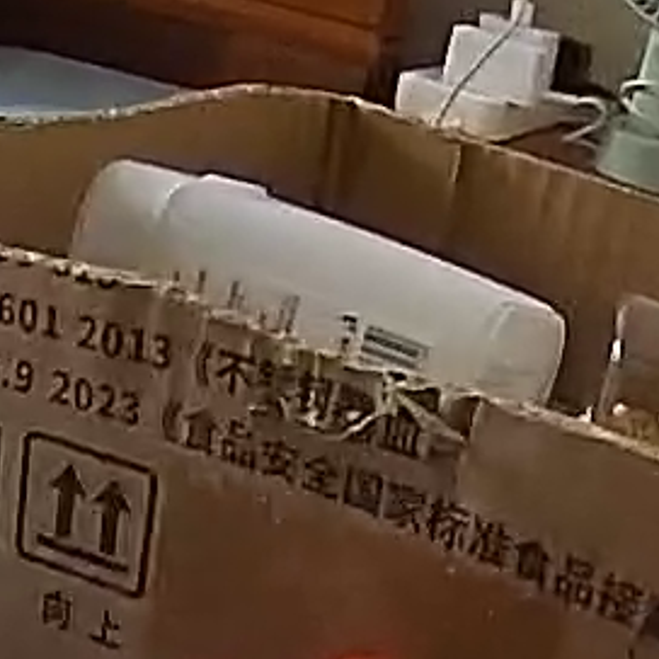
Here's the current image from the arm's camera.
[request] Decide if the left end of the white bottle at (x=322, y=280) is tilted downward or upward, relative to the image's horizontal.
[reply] up
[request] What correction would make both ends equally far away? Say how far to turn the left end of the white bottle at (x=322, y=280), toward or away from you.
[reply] turn it 16 degrees toward me
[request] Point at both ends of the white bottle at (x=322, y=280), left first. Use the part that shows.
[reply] (x=82, y=198) and (x=557, y=376)
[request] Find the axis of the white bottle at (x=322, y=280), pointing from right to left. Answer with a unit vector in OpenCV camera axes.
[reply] [-0.90, -0.33, 0.26]
